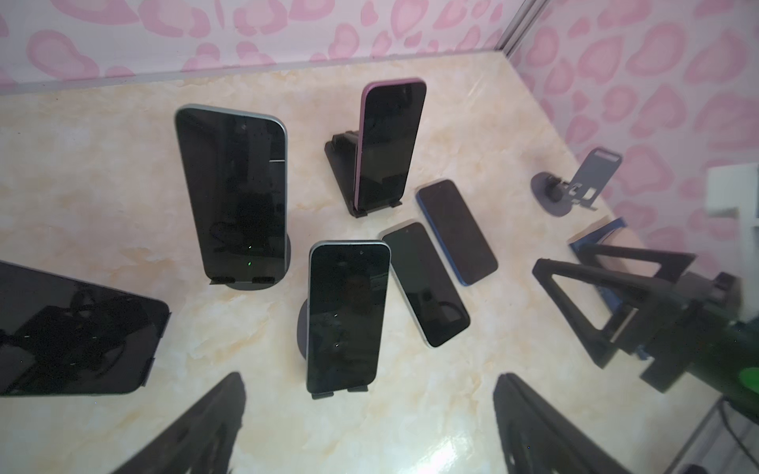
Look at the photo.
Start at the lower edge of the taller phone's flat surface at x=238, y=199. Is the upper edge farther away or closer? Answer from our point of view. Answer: closer
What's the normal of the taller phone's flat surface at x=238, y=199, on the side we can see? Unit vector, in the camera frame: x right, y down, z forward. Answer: [0.21, 0.60, -0.77]
